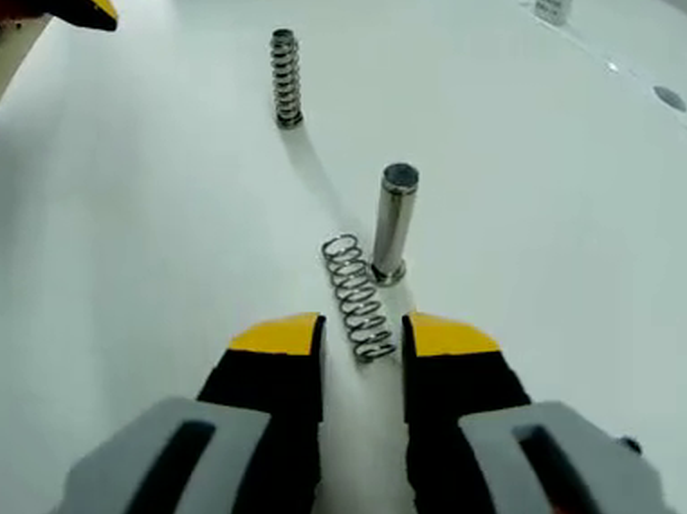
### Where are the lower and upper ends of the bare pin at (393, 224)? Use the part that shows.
(383, 285) and (402, 162)

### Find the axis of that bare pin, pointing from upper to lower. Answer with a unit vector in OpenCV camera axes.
(0.00, 0.54, 0.84)

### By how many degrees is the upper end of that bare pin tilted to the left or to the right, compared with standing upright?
Left by 1°.

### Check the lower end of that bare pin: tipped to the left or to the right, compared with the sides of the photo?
Left.

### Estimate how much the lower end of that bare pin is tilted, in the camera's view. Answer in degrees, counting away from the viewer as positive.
54

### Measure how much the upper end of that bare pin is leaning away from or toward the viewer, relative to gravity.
Away by 1°.

